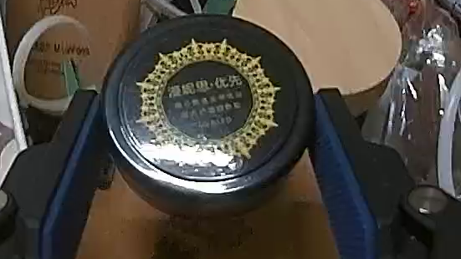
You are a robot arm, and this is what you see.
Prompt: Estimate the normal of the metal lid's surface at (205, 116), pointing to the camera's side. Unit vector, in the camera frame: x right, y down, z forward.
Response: [0.05, -0.41, -0.91]

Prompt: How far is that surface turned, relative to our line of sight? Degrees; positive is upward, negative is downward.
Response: 26

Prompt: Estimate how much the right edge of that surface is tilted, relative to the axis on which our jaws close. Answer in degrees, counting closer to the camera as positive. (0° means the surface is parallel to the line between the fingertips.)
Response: 1

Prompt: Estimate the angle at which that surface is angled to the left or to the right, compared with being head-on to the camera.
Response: 1 deg to the right

